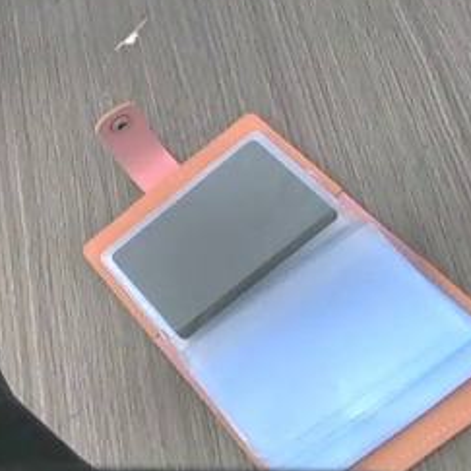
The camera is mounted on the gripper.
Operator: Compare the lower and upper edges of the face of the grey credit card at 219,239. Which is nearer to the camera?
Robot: lower
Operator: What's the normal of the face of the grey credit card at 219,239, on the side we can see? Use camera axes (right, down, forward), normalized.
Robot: x=-0.11, y=-0.38, z=-0.92
